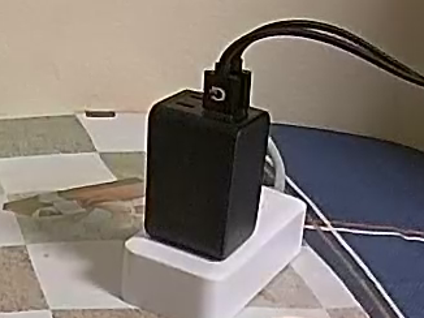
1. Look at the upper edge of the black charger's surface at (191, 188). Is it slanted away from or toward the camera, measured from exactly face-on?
Toward the camera
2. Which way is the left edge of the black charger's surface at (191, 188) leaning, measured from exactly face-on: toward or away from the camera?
Away from the camera
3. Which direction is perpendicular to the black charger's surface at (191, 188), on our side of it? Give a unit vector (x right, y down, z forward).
x=-0.36, y=0.31, z=-0.88
